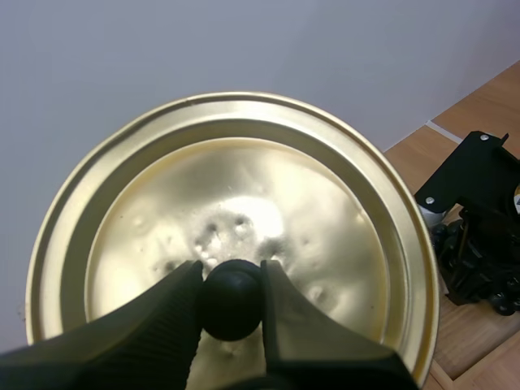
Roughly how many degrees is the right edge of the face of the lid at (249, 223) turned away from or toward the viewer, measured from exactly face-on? Toward by 3°
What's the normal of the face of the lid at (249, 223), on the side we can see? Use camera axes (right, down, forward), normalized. (-0.02, -0.14, -0.99)
